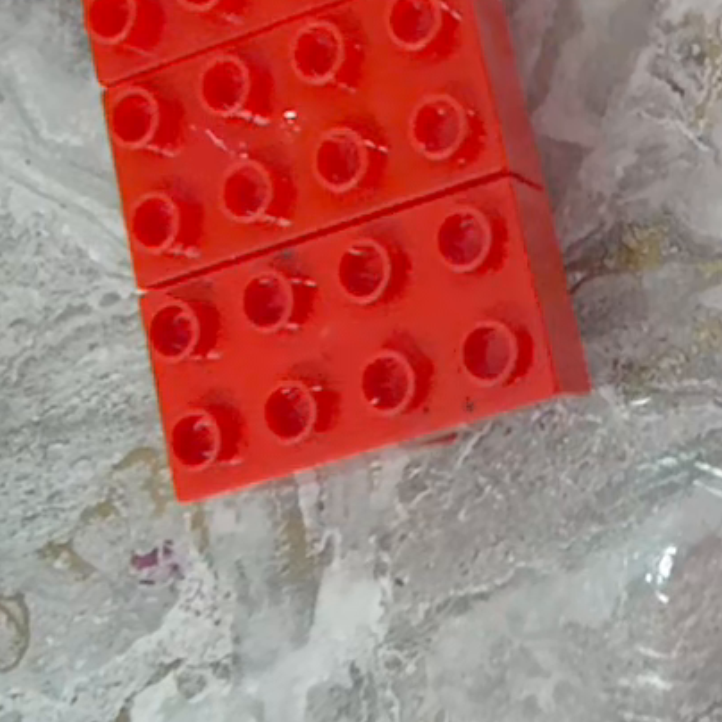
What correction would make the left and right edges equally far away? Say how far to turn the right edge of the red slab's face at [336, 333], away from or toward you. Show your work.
Normal (right, down, forward): (-0.43, -0.03, -0.90)
Result: turn it away from me by 27°
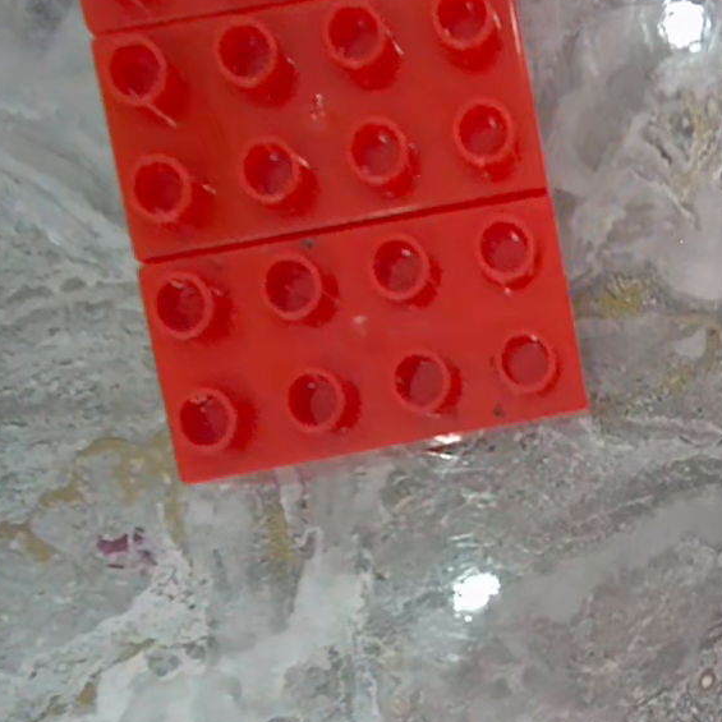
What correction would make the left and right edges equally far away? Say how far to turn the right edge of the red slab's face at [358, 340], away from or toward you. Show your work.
Normal (right, down, forward): (-0.27, -0.13, -0.95)
Result: turn it away from me by 16°
